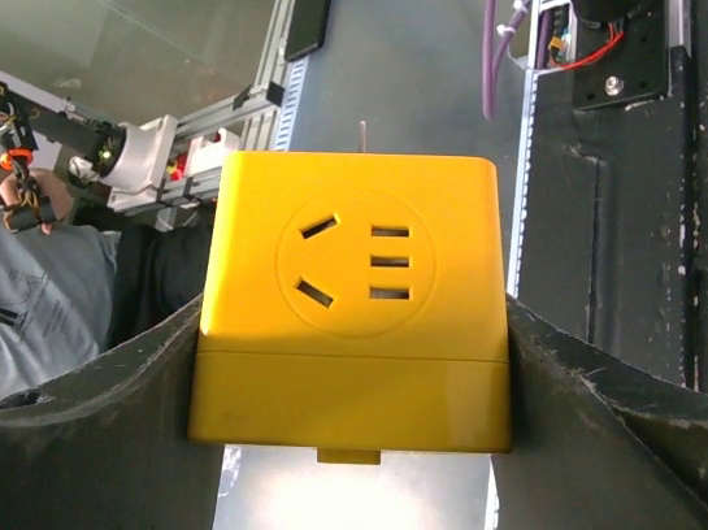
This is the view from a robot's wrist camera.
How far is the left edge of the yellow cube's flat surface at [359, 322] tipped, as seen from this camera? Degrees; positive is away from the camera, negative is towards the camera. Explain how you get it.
Normal (right, down, forward): x=0.00, y=-0.30, z=-0.95
Result: -1
